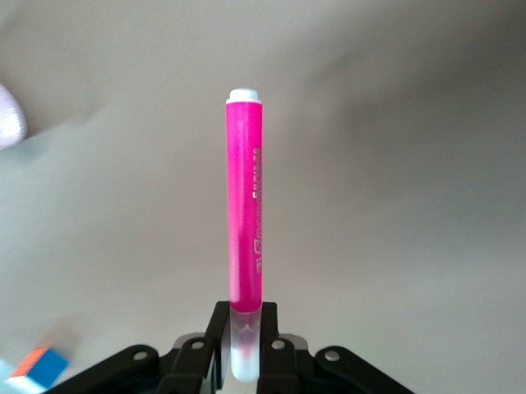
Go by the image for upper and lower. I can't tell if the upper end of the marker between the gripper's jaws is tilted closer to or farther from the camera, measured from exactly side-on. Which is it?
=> closer
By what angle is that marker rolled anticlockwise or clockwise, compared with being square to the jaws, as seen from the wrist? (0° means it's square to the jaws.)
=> clockwise by 2 deg
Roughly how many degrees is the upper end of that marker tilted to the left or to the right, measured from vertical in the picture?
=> 0 deg
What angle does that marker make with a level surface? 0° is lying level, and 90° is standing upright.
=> 22 deg
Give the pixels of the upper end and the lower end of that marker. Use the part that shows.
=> 245,88 and 246,381
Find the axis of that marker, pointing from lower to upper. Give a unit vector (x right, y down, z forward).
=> x=0.01, y=-0.97, z=-0.22
